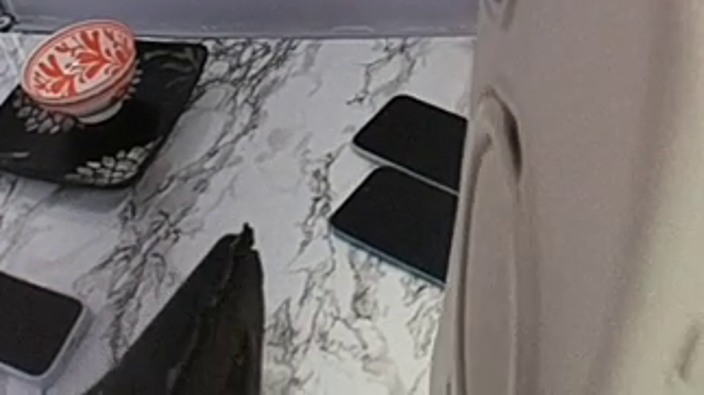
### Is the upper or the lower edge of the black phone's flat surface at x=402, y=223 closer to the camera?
the lower edge

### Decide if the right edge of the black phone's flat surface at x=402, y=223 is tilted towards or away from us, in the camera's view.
towards us

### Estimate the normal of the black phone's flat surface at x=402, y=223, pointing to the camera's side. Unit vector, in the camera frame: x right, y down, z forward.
[-0.17, -0.65, -0.74]

